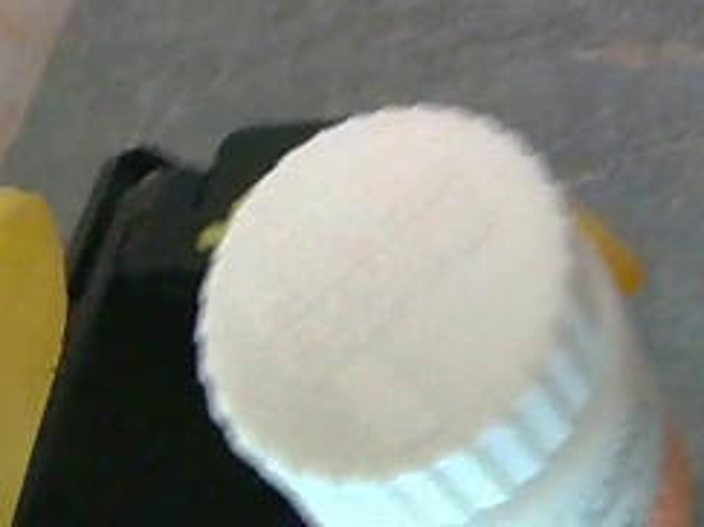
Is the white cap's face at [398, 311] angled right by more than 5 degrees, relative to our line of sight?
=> No
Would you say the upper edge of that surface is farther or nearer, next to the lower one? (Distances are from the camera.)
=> Farther
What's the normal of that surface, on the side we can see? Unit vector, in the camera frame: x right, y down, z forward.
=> [-0.32, -0.40, -0.86]
